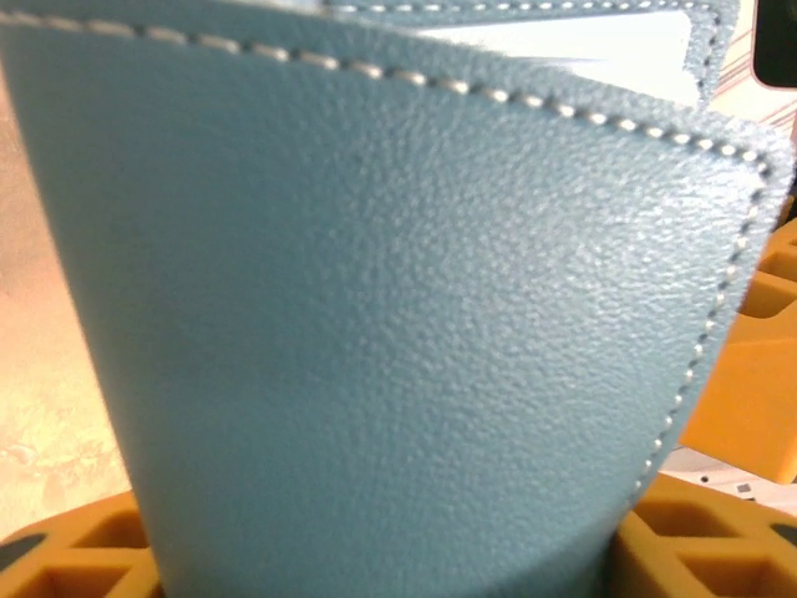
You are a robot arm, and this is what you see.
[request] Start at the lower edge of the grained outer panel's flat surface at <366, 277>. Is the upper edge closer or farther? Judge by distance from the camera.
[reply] closer
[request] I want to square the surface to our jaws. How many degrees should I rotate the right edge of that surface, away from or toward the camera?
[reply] turn it 5° toward the camera
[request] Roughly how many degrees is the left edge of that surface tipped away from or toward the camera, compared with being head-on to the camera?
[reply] 2° toward
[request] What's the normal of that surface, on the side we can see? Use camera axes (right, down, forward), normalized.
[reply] [0.09, 0.24, -0.97]
